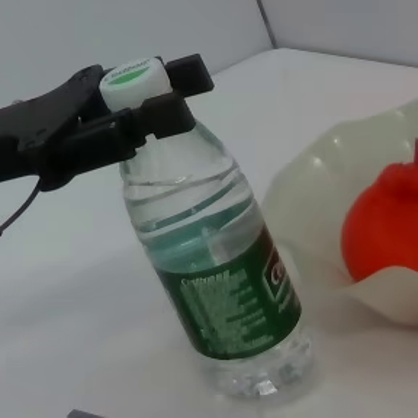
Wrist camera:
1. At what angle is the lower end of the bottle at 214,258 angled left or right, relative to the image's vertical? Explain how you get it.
Ends: lower 281,395; upper 153,134
Result: right by 26 deg
